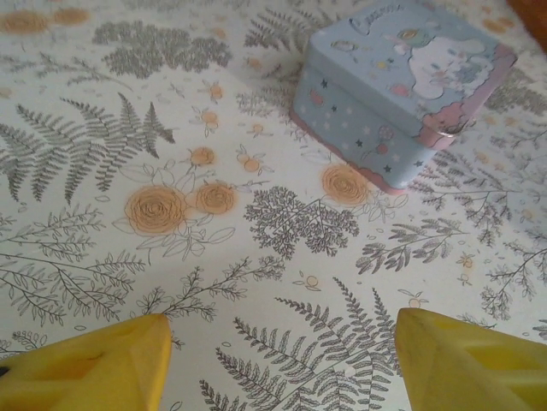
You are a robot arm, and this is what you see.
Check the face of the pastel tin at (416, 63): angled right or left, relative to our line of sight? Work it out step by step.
Normal (right, down, forward): [0.19, -0.52, -0.83]
Result: right
